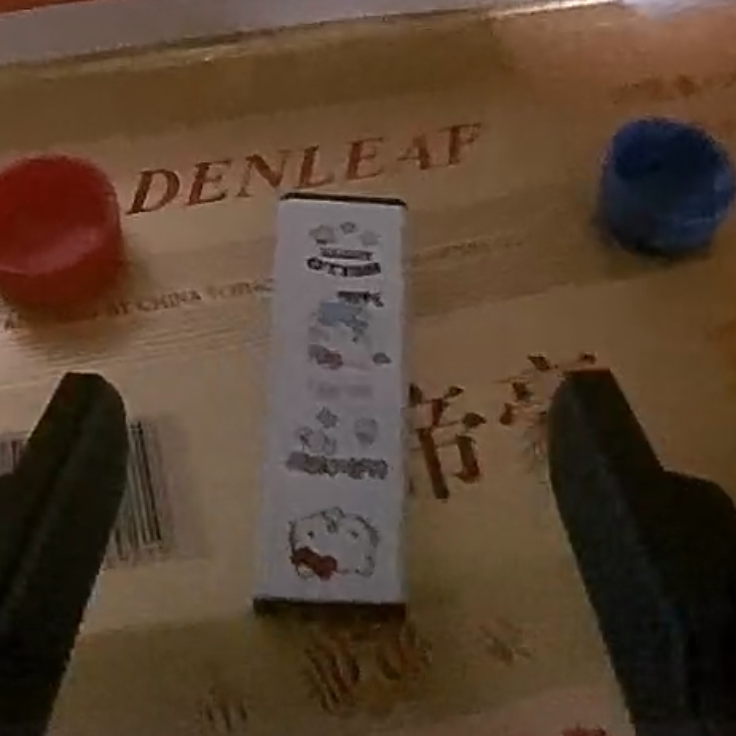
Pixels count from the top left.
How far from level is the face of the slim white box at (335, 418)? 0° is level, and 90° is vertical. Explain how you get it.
Normal (right, down, forward): x=0.13, y=-0.39, z=-0.91
Up: x=0.09, y=-0.45, z=-0.89
Result: 4 deg
